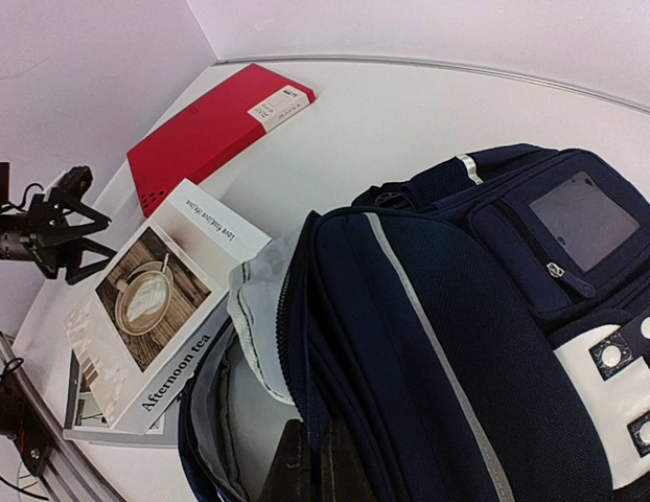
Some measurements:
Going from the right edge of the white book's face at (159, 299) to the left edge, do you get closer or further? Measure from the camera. Further.
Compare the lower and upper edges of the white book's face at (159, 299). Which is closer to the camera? Lower.
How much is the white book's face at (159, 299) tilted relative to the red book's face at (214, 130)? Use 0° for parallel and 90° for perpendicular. 3 degrees.
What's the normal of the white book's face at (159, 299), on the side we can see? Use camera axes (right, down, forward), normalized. [-0.27, -0.50, -0.83]
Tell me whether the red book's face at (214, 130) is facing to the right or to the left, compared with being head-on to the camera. Left.
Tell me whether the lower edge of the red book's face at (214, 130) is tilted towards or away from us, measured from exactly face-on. Towards.
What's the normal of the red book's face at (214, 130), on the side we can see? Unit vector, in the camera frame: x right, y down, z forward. [-0.31, -0.52, -0.80]
